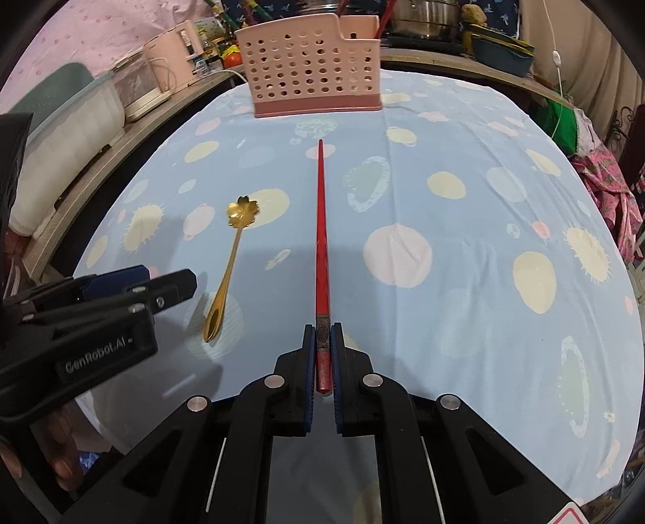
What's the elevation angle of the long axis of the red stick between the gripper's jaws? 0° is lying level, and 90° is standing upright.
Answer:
6 deg
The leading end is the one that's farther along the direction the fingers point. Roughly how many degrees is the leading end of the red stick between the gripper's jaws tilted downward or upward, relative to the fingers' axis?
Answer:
38 deg up
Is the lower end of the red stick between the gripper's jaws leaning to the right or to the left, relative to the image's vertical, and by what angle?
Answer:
1 deg right
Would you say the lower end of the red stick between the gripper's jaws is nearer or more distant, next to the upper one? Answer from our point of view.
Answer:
Nearer
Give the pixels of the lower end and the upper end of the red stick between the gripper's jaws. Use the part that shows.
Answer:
[324, 393] and [320, 140]
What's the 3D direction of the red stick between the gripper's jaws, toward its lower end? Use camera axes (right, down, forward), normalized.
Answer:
[0.01, 0.77, -0.64]
